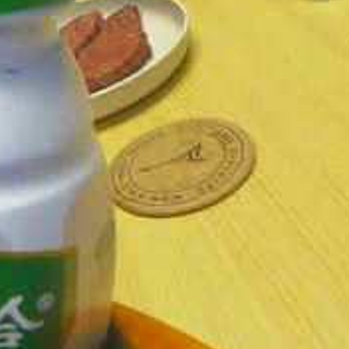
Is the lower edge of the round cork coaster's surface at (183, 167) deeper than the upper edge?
No
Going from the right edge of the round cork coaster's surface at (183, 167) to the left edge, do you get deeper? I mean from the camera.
Yes
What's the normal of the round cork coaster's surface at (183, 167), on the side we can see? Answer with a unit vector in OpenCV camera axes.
(-0.26, -0.78, -0.58)
